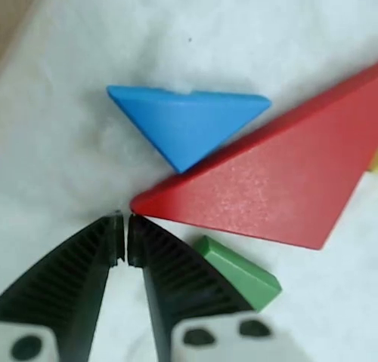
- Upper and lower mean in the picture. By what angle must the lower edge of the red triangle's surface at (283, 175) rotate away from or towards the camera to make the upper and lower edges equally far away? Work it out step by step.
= Normal (right, down, forward): [0.15, 0.40, -0.91]
Result: turn it towards the camera by 24 degrees
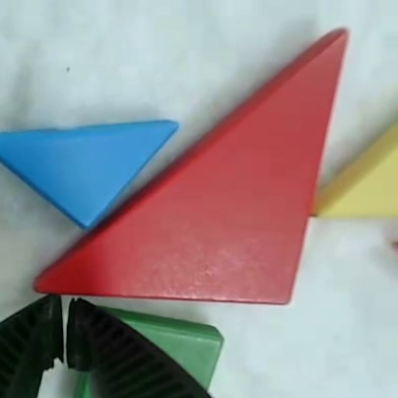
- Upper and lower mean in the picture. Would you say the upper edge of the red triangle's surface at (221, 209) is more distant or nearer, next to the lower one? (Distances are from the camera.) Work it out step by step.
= Normal (right, down, forward): [0.29, 0.19, -0.94]
Result: nearer
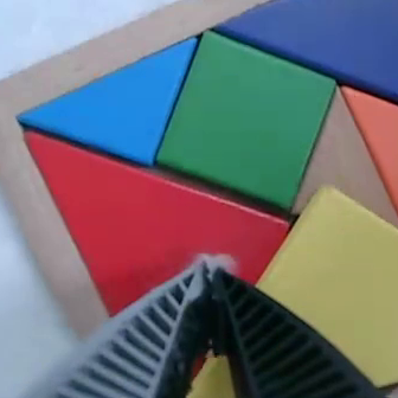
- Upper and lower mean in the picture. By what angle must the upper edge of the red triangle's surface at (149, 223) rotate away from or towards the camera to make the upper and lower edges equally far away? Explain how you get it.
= Normal (right, down, forward): [-0.06, 0.05, -1.00]
Result: turn it away from the camera by 6 degrees
